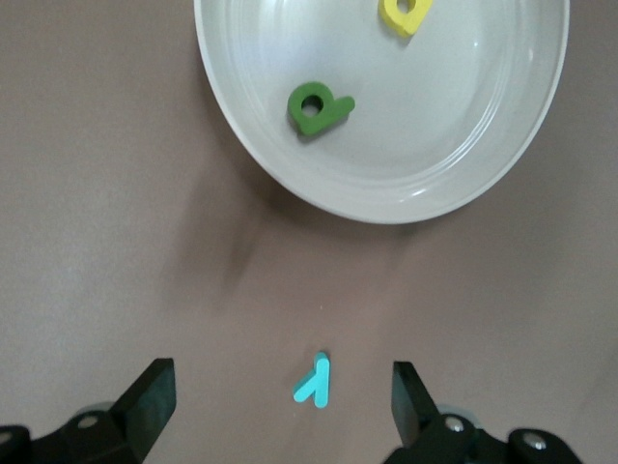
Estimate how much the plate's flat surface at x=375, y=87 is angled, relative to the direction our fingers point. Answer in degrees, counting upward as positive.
-4
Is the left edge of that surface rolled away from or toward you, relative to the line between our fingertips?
toward
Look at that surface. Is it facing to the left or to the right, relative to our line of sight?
right
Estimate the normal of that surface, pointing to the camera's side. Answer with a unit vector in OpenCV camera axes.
(0.24, 0.18, -0.96)
